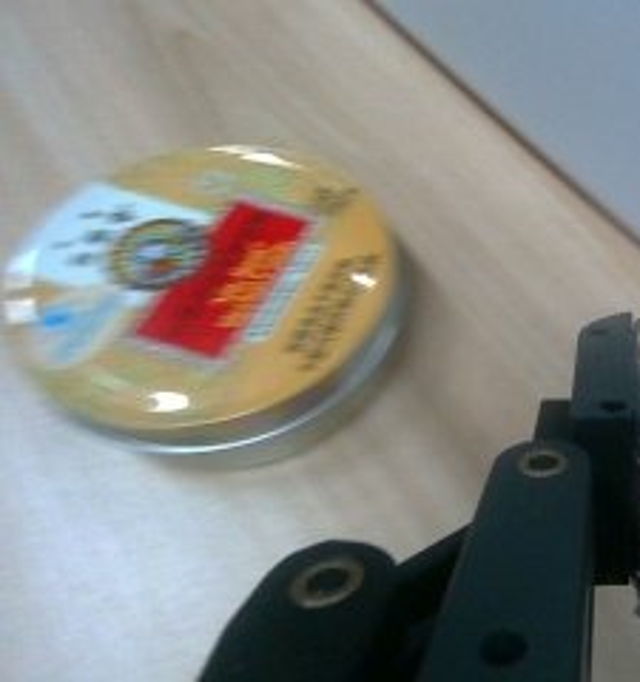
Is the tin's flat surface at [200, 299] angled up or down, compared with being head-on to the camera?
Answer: Up.
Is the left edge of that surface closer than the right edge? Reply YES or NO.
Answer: NO
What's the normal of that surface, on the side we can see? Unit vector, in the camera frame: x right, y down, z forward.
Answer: (-0.21, -0.47, -0.86)
